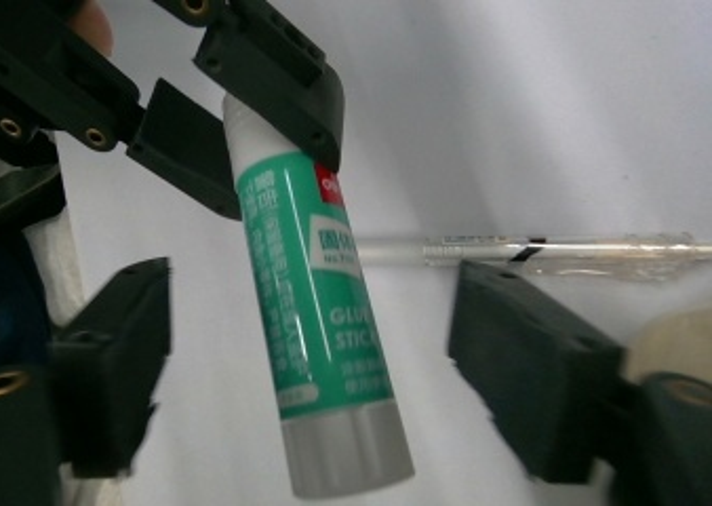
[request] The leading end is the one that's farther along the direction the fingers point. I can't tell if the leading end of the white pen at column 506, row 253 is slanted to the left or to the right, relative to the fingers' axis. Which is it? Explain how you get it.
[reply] Ends: left column 356, row 248; right column 710, row 259
Axis, right to left (right, down, forward): [-0.98, -0.03, 0.22]
Fingers: [-0.19, -0.31, 0.93]
Result: Left.
